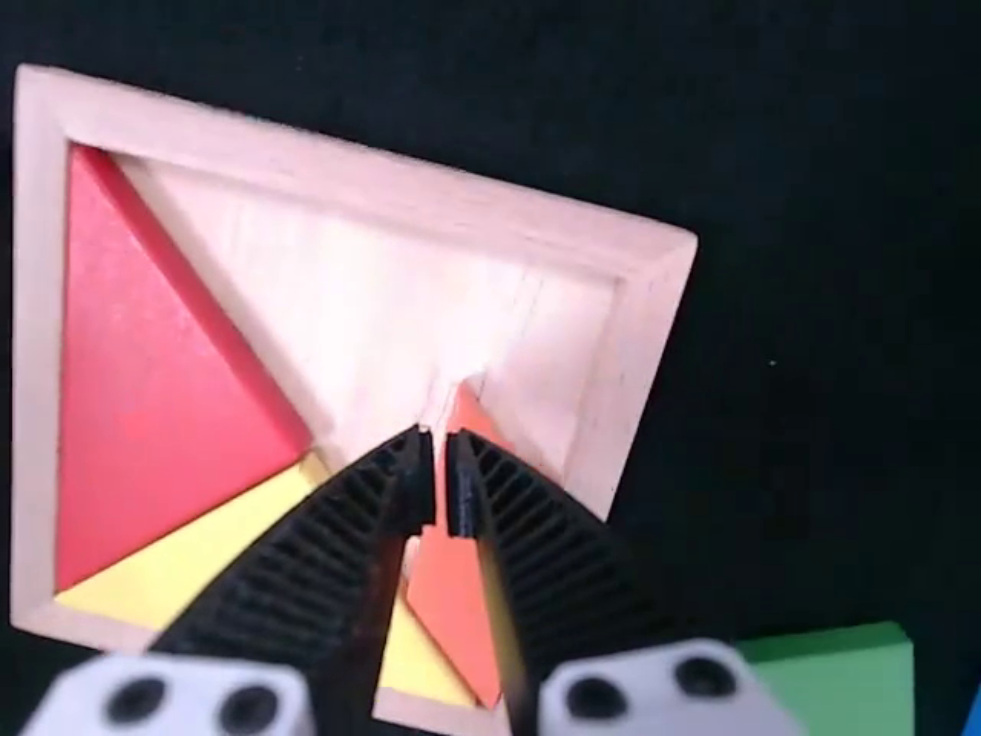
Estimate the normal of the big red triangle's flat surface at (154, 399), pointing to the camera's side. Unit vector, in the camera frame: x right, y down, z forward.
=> [-0.08, 0.27, -0.96]
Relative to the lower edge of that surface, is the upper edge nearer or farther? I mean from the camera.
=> Nearer.
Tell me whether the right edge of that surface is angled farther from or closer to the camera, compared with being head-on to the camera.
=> Closer.
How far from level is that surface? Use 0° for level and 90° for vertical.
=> 2°.
